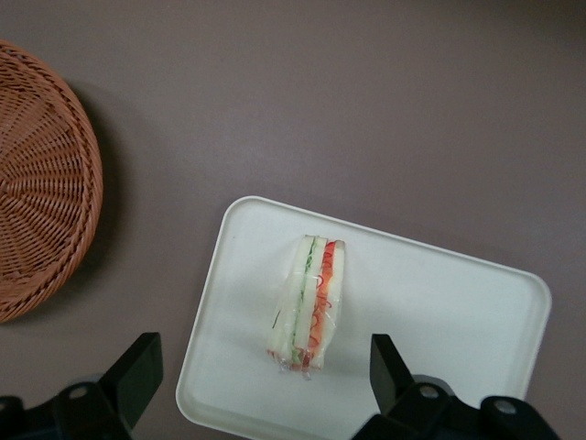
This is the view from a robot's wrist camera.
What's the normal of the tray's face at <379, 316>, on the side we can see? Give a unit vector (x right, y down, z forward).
(0.00, -0.01, -1.00)
